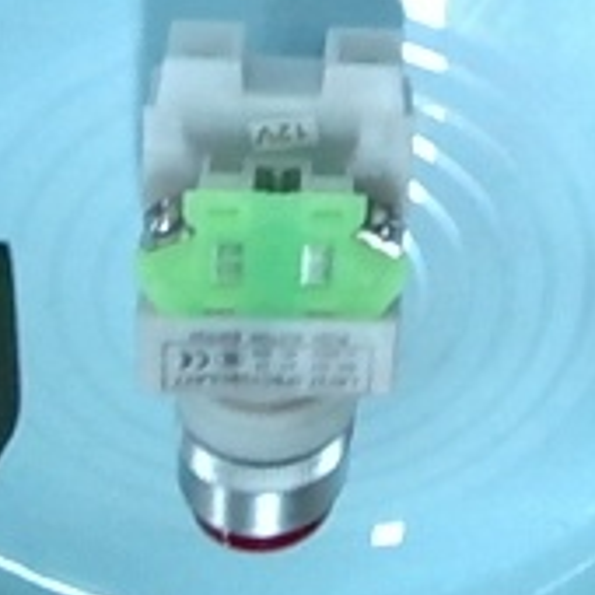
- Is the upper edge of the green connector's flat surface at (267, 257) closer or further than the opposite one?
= Closer
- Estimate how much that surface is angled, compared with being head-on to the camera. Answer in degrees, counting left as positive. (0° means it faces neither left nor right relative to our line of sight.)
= 3
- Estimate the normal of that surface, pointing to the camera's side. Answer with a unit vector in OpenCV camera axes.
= (-0.02, 0.62, -0.78)
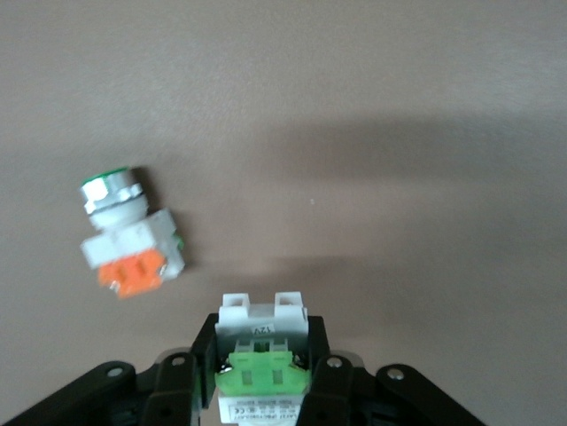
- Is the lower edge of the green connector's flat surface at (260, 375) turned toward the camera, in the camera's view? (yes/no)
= No
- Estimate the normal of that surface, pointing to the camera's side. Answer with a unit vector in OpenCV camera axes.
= (0.03, 0.20, -0.98)
